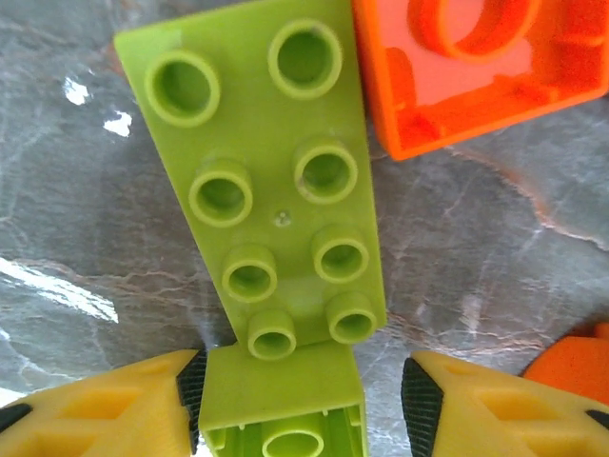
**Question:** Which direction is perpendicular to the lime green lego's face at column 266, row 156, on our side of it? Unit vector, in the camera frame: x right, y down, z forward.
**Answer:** x=0.08, y=0.53, z=-0.84

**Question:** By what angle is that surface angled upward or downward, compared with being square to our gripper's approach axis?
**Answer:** downward by 7 degrees

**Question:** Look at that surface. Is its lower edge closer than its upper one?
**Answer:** no

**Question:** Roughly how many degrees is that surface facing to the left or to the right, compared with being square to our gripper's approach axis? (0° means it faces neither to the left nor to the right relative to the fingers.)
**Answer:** to the right by 5 degrees

